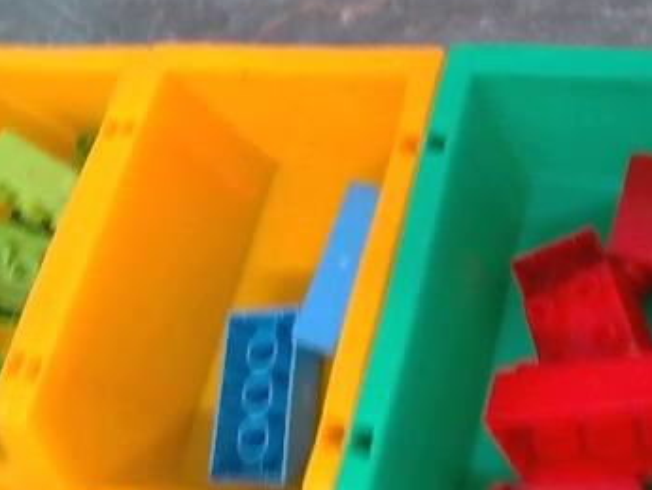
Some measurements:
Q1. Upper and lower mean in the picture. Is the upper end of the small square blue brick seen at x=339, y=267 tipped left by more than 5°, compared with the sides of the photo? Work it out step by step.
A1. Ends: upper x=366, y=184; lower x=311, y=352
Result: No

